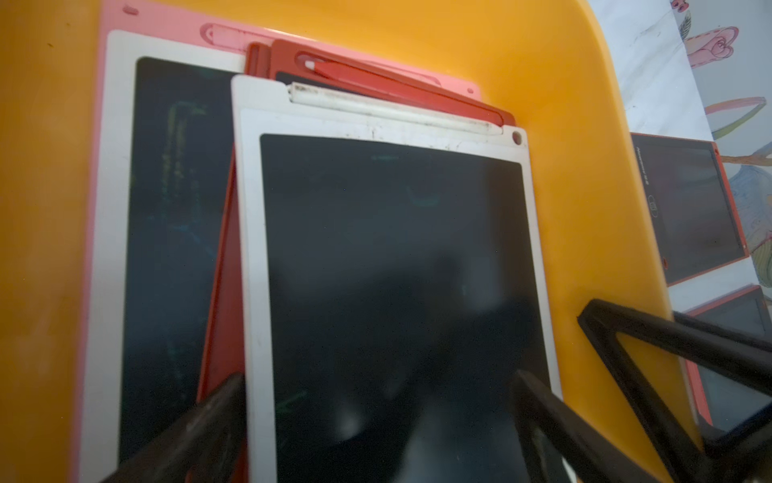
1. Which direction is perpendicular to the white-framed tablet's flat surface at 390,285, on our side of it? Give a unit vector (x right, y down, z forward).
x=0.42, y=-0.11, z=-0.90
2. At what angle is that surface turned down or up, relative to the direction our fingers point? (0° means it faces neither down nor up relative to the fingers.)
up by 35 degrees
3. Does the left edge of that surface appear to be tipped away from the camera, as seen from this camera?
no
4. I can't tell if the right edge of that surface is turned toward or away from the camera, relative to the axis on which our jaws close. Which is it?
away
